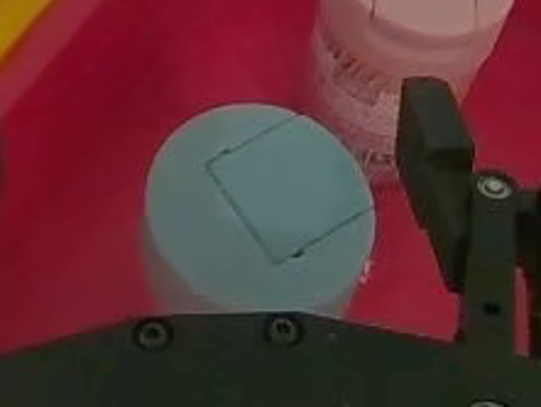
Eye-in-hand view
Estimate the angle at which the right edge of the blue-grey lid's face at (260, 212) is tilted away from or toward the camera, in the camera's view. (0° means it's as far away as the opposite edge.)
Away by 8°
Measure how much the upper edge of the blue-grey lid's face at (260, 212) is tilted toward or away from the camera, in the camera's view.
Away by 24°
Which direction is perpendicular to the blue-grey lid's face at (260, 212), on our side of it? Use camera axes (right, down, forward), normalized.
(0.13, -0.42, -0.90)
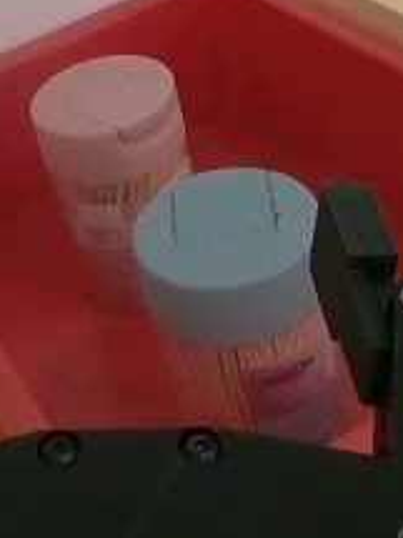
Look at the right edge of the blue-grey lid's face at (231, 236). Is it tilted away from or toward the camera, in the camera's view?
Toward
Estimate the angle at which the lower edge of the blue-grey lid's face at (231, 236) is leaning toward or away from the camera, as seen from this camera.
Toward by 48°
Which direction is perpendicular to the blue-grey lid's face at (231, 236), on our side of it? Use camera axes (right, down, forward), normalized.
(-0.19, -0.71, -0.68)
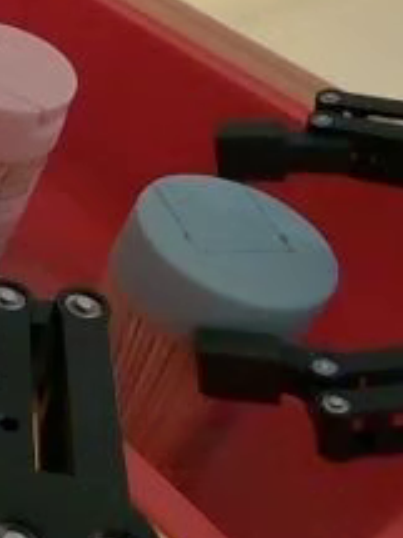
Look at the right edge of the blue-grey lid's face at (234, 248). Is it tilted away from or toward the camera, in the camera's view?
Away
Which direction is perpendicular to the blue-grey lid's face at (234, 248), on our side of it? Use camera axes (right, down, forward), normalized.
(0.38, -0.67, -0.64)
